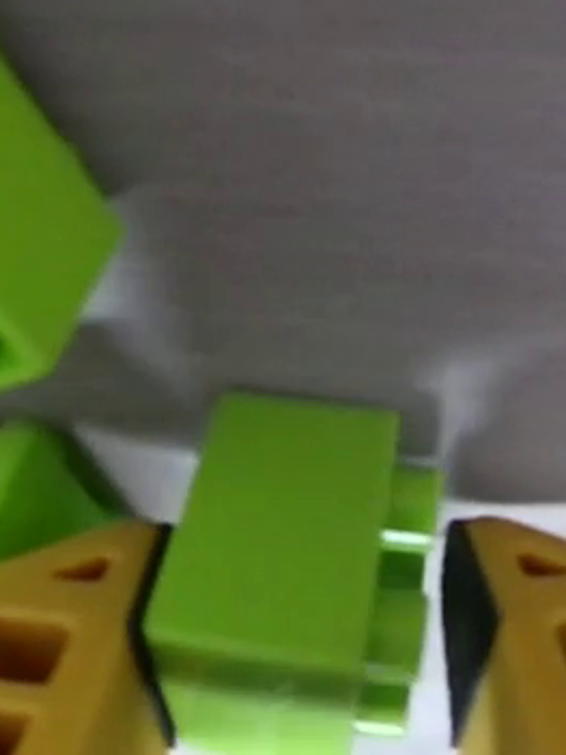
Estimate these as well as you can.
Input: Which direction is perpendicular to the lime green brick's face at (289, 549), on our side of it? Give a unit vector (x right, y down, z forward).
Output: (0.04, -0.71, -0.70)
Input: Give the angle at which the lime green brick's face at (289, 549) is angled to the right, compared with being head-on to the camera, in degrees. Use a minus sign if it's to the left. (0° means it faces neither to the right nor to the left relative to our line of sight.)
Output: 3
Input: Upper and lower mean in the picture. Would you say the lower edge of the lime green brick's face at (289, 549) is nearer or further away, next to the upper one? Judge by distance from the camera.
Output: nearer
